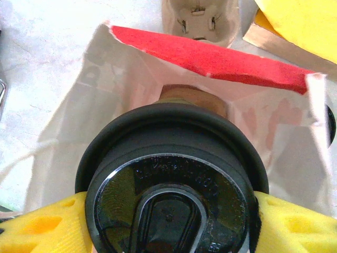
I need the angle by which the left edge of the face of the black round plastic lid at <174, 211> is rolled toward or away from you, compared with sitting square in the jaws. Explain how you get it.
Normal (right, down, forward): (-0.01, 0.17, -0.98)
Line between the fingertips: (1.00, -0.01, 0.00)
Result: away by 1 deg
